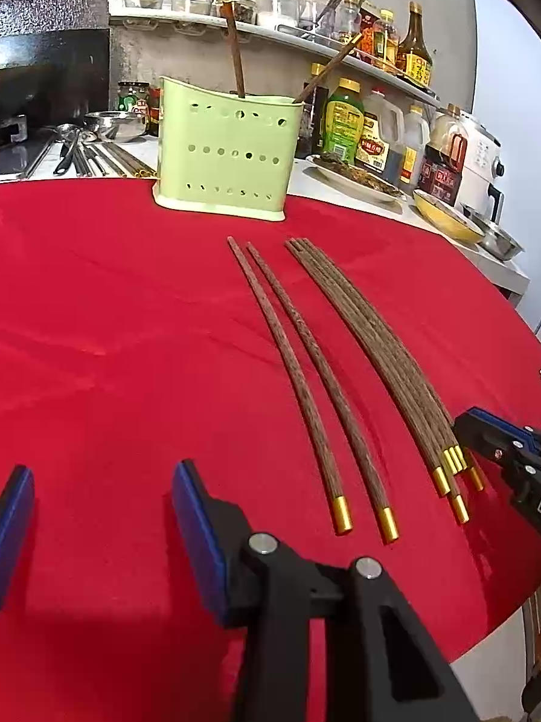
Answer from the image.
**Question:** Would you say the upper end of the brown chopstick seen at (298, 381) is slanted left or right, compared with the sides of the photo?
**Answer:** left

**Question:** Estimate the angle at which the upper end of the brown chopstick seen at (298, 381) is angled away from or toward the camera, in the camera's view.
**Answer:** away by 46°

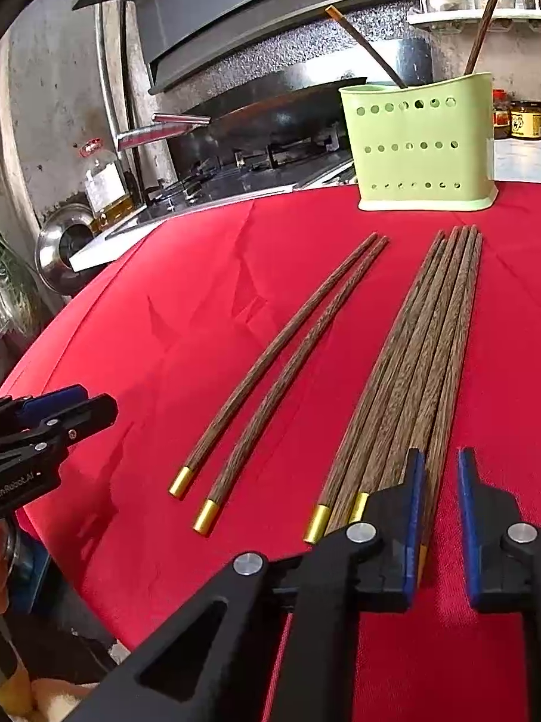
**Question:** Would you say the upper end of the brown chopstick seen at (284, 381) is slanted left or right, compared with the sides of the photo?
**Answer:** right

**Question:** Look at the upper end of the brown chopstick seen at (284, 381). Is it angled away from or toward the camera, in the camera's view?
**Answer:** away

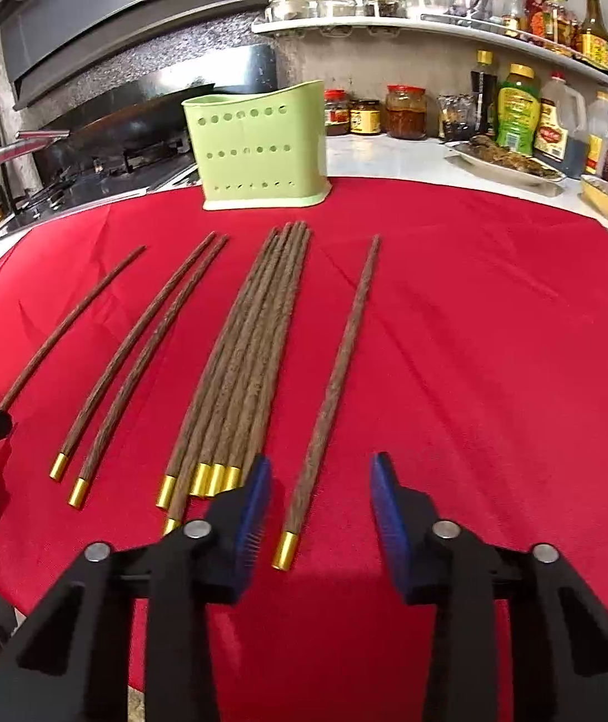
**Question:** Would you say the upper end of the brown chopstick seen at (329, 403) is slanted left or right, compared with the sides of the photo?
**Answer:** right

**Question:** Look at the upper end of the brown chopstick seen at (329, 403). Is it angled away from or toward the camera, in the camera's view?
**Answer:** away

